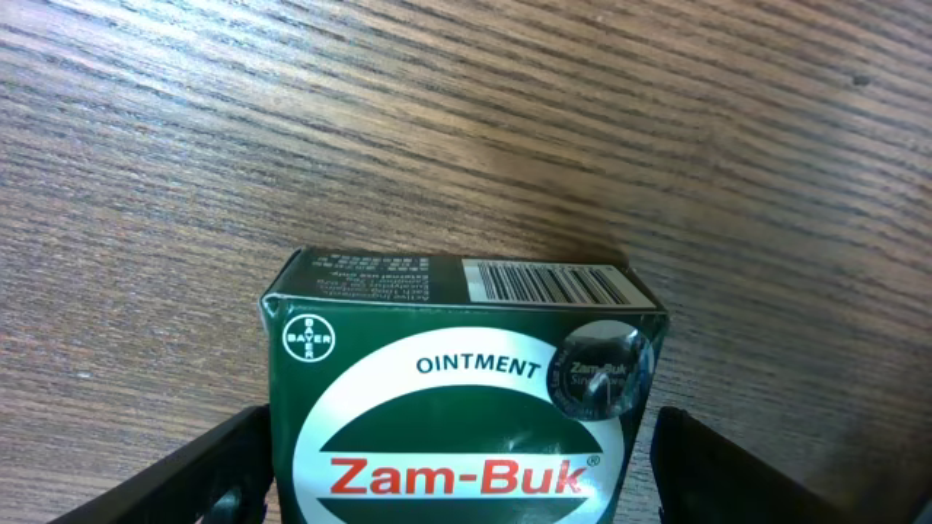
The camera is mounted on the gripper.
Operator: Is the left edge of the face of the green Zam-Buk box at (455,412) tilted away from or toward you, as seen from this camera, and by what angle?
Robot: Toward me by 2°.
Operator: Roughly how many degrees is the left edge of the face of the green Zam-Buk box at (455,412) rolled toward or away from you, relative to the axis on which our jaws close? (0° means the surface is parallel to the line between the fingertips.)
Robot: Toward me by 3°.
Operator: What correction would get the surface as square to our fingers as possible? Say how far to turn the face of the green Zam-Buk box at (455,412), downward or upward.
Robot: Turn it downward by 10°.
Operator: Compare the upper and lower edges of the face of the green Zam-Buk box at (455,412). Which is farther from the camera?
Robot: The lower edge.
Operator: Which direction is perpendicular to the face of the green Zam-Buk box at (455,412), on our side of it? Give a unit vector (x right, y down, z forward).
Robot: (0.06, 0.27, -0.96)
